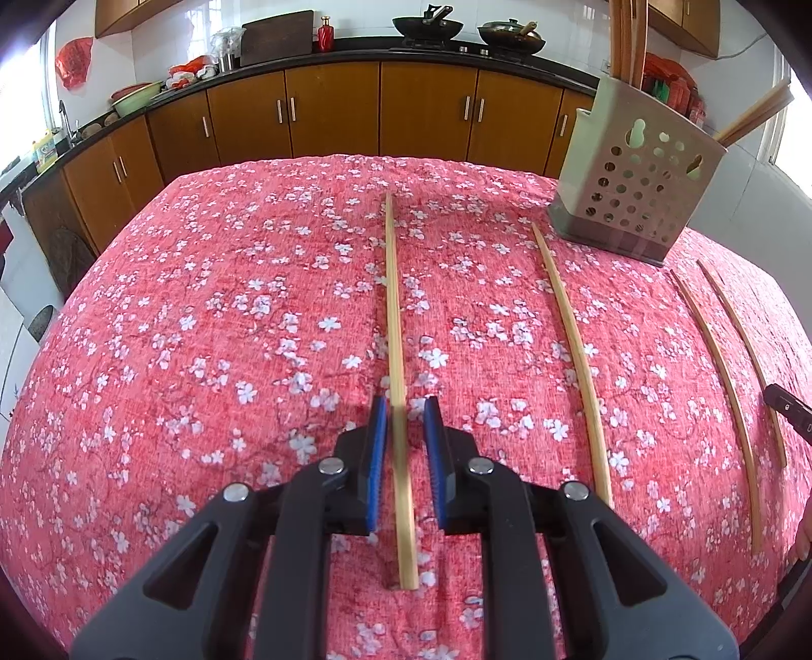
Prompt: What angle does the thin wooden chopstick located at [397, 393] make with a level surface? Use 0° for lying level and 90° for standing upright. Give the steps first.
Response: Ends: lower [409, 589]; upper [388, 193]
Axis, upper to lower (right, down, forward): (0.06, 0.78, -0.62)
Up: (0.06, -0.62, -0.78)
Result: 0°.

